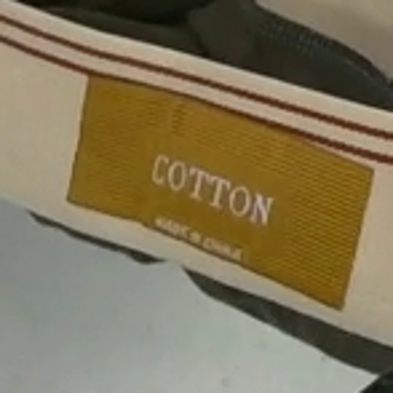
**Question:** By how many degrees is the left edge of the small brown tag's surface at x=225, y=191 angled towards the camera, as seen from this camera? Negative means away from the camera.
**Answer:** -39

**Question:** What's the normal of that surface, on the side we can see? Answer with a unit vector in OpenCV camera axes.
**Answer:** [-0.64, 0.09, -0.76]

